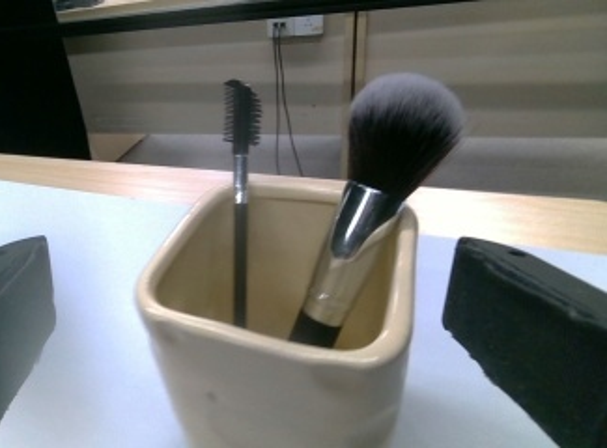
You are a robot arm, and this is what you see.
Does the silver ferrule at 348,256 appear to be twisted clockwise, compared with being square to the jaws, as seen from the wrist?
Yes
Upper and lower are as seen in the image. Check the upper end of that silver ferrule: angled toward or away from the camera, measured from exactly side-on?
Toward the camera
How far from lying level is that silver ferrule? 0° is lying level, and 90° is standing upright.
59°
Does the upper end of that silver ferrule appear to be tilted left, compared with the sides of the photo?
No
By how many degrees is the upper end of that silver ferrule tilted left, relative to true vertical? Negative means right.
-21
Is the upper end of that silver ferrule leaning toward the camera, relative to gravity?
No
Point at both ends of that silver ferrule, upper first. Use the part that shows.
377,190 and 319,321
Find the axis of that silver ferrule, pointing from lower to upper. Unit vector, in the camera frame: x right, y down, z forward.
(0.36, -0.91, -0.21)
